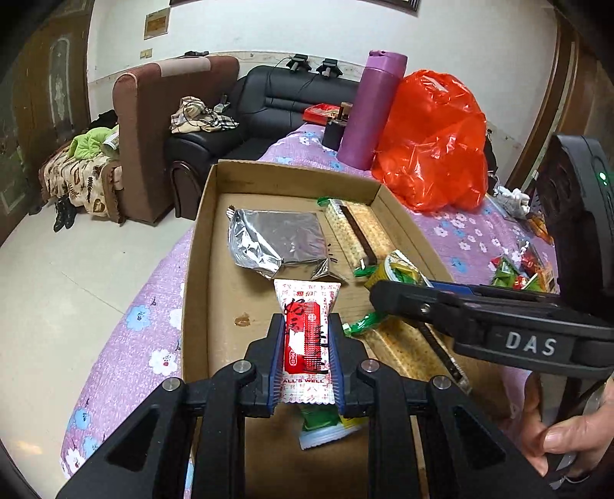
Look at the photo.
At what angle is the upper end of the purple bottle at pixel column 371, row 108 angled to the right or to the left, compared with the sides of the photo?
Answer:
right by 18°
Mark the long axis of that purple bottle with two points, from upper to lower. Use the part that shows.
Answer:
column 390, row 50 and column 351, row 167
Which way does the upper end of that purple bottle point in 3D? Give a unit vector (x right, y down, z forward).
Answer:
(0.24, -0.79, -0.57)
